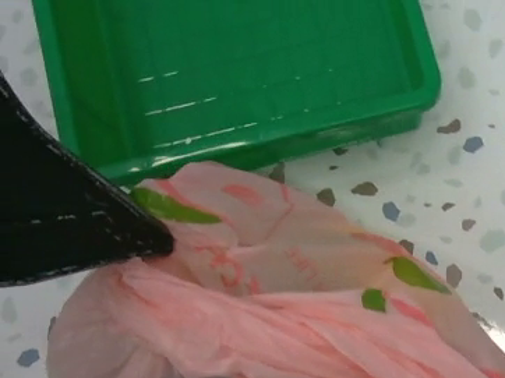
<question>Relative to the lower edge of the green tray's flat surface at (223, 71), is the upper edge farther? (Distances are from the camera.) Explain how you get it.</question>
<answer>Normal (right, down, forward): (-0.31, -0.37, -0.88)
Result: yep</answer>
